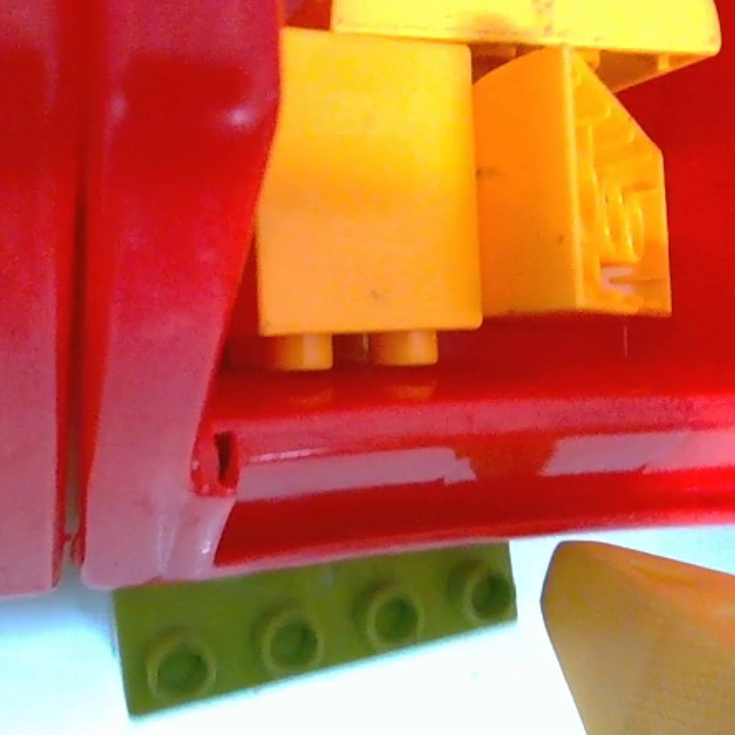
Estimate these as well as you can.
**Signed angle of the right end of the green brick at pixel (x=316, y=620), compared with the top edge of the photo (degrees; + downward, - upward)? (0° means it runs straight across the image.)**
-12

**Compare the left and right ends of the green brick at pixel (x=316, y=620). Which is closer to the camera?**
left

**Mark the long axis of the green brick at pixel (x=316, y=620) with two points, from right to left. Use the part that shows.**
(x=518, y=578) and (x=120, y=659)

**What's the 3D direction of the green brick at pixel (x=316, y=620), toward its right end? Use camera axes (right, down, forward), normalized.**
(0.89, -0.11, 0.44)

